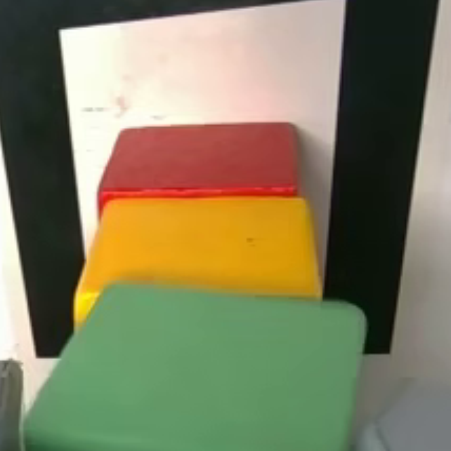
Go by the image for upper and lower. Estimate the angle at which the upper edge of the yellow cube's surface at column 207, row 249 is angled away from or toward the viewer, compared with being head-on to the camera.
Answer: away by 62 deg
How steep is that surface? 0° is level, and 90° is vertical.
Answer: 87 deg
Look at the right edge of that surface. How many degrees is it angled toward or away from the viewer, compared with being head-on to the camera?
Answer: away by 1 deg
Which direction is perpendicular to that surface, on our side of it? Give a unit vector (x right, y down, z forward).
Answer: [0.02, -0.89, -0.45]
